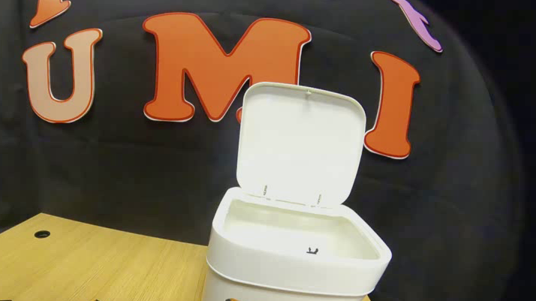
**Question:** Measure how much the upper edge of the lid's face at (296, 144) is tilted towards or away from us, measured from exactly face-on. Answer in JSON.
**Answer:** {"direction": "towards", "degrees": 5}

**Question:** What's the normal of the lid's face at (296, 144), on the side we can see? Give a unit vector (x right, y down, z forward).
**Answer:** [-0.01, 0.12, -0.99]

